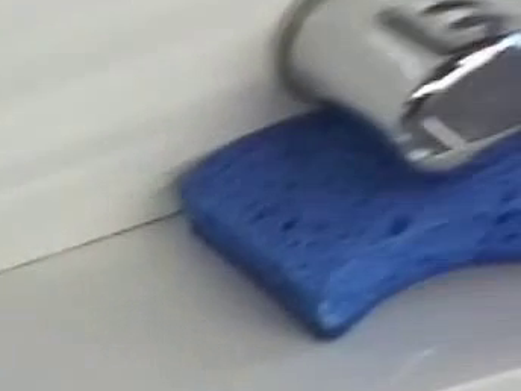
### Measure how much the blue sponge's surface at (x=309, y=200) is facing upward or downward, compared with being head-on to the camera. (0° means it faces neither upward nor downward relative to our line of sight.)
up by 42°

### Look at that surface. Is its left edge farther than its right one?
yes

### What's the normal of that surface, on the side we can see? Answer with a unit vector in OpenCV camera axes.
[-0.25, -0.65, -0.71]

